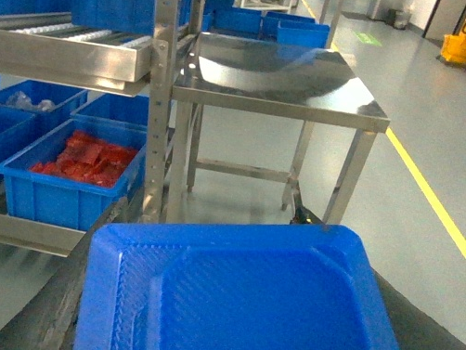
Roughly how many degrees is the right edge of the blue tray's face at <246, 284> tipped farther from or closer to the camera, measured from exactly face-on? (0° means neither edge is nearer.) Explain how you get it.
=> Normal (right, down, forward): [0.06, -0.43, -0.90]
Result: farther by 5 degrees
